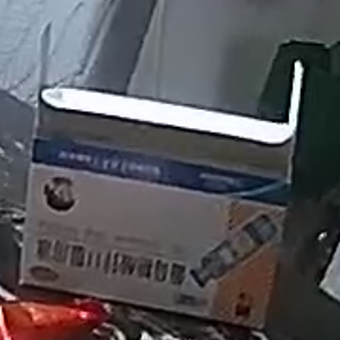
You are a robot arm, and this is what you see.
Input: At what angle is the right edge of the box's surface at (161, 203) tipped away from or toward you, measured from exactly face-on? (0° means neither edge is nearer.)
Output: 2 degrees toward me
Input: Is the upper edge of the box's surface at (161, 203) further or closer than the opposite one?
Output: closer
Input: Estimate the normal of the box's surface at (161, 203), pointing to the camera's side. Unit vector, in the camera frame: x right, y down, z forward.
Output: (-0.03, 0.23, -0.97)
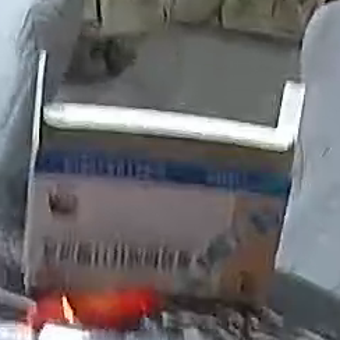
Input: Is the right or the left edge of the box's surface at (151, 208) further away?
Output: the right edge
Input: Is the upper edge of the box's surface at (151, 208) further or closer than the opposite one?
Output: closer
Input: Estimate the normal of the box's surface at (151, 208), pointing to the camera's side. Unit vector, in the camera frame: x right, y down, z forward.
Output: (0.17, 0.17, -0.97)
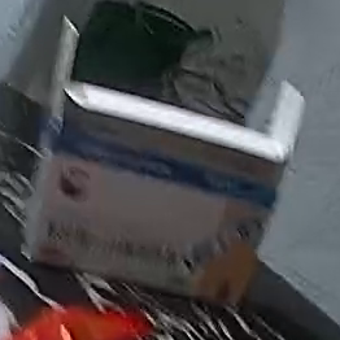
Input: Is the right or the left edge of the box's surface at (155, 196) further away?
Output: the right edge
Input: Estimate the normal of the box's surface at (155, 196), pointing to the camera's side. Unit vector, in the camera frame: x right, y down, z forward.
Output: (0.17, 0.35, -0.92)
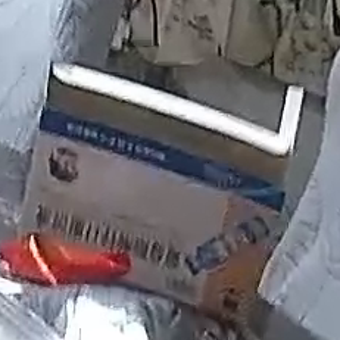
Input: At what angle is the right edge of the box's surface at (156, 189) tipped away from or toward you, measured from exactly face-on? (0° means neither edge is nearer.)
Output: 5 degrees away from me
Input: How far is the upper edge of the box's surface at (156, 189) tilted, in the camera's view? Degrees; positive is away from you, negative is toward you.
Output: -8
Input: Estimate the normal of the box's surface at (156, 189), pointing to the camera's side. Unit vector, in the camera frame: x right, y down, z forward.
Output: (0.10, 0.11, -0.99)
